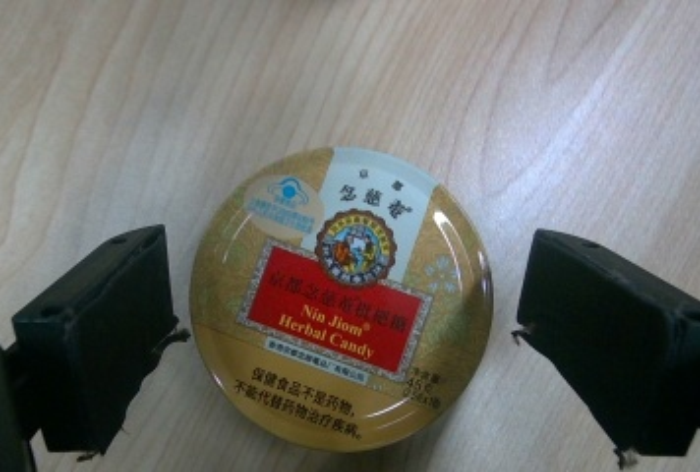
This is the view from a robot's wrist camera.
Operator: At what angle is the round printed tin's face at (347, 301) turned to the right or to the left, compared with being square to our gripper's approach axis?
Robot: 2 deg left
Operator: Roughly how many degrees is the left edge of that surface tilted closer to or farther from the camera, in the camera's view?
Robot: 3 deg closer
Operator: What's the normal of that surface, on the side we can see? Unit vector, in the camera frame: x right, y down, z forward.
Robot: x=0.07, y=-0.06, z=-1.00
